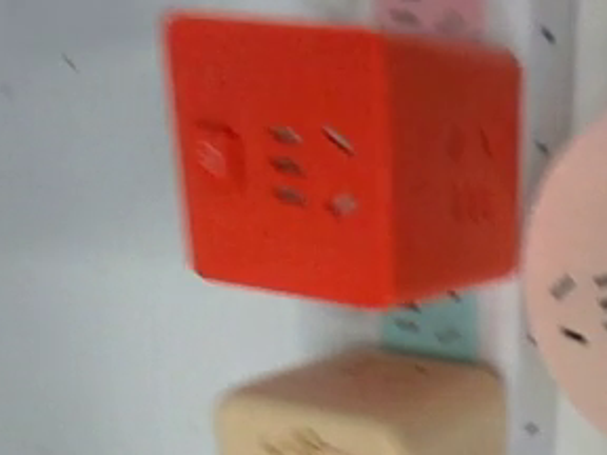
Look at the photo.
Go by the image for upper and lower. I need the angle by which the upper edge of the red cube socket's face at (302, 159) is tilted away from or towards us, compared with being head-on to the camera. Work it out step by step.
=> Normal (right, down, forward): [-0.64, 0.09, -0.76]
Result: Towards by 2°.
